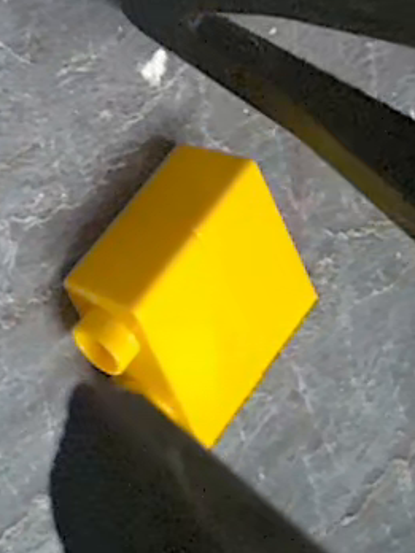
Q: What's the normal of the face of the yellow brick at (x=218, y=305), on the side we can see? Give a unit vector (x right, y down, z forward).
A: x=0.79, y=0.20, z=-0.58
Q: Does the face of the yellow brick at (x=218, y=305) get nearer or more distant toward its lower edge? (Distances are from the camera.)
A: More distant
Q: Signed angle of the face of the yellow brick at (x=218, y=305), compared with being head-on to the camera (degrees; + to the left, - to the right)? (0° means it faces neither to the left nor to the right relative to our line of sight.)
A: -54
